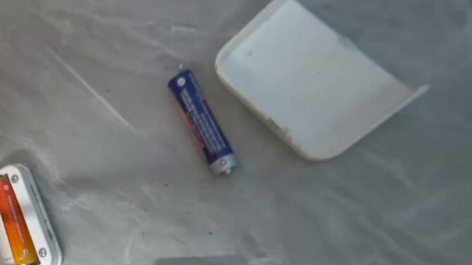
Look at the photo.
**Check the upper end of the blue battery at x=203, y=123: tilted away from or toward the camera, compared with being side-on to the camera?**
Away from the camera

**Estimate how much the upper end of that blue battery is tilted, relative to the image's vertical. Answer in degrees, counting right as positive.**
-26

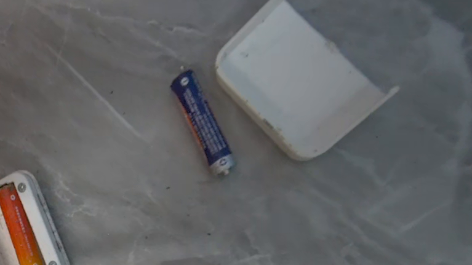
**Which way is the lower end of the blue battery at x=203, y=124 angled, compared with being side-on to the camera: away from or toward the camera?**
Toward the camera

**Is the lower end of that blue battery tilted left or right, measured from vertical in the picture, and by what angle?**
26° right

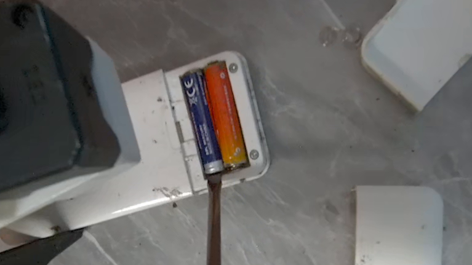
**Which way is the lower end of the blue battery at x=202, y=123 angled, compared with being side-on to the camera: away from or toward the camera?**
Toward the camera

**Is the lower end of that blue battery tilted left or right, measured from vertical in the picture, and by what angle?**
14° right

